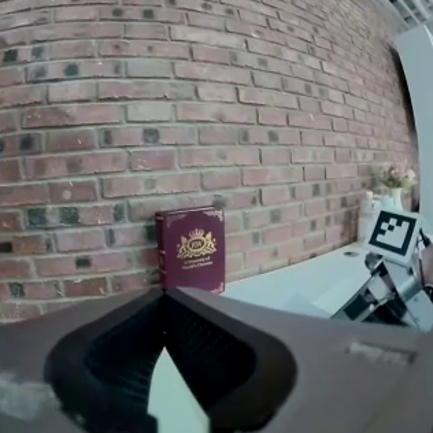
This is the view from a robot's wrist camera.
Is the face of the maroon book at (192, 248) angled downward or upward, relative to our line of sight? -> down
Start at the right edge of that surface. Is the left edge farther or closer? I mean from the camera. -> closer
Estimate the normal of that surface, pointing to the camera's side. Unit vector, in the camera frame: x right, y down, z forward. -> [0.49, 0.14, -0.86]
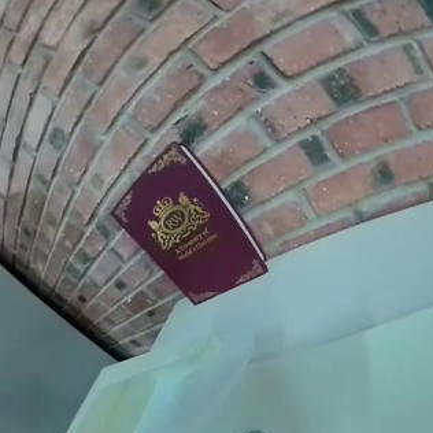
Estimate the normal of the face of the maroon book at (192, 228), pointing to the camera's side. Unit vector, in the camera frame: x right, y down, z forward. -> [-0.20, 0.29, -0.94]
